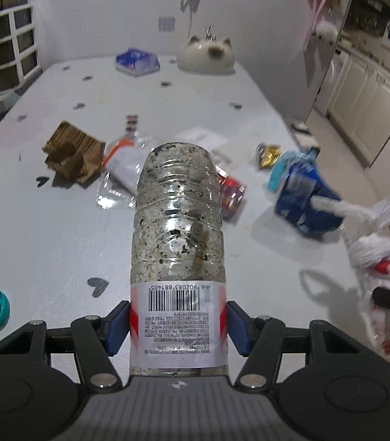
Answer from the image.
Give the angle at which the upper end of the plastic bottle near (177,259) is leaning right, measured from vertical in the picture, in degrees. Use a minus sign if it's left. 0
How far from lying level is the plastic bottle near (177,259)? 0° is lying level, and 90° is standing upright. 9°
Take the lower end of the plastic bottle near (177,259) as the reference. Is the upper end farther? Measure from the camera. yes
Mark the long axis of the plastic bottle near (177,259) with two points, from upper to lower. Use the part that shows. (177,142) and (177,376)
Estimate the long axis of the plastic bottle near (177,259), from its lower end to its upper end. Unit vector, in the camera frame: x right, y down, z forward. x=-0.03, y=-0.89, z=0.46
